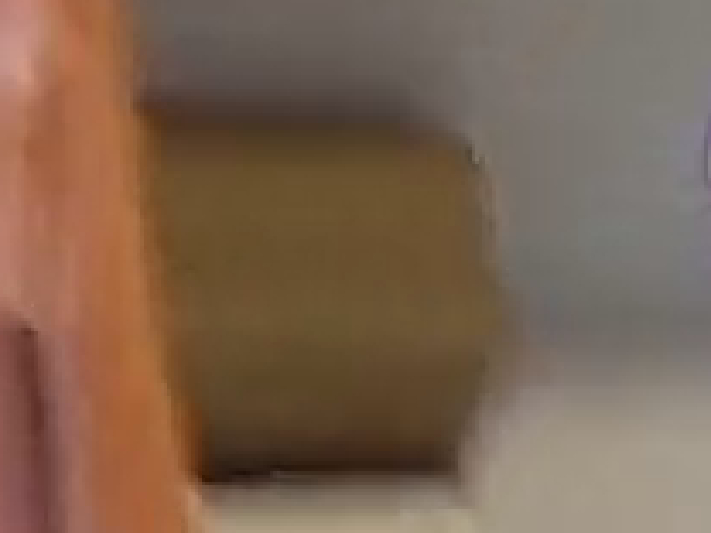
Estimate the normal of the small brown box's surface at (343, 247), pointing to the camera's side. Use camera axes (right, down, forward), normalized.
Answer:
[0.20, -0.55, -0.81]
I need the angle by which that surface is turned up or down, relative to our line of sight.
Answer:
Up by 34 deg
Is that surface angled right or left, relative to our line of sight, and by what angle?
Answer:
Right by 14 deg
